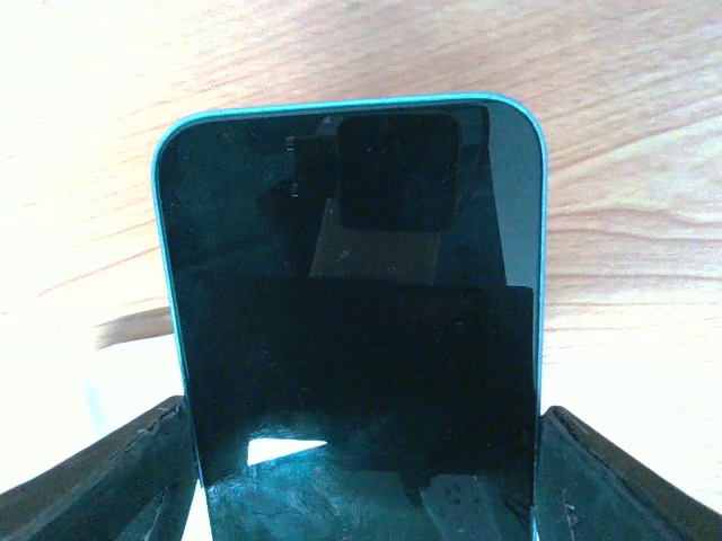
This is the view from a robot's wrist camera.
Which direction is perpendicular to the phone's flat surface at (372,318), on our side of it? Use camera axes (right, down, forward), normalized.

(-0.05, 0.18, -0.98)

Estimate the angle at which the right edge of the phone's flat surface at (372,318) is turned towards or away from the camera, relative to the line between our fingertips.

2° towards

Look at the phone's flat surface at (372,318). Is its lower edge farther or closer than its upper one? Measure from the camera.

farther

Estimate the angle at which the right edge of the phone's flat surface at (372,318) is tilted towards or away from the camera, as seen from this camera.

1° towards

